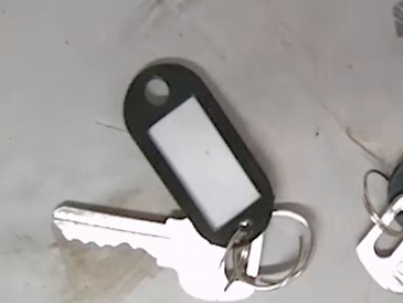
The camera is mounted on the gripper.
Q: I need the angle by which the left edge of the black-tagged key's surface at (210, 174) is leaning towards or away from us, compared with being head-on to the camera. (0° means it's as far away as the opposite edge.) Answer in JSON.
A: {"direction": "away", "degrees": 5}
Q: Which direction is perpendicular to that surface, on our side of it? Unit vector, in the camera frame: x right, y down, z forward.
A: (-0.09, 0.08, -0.99)
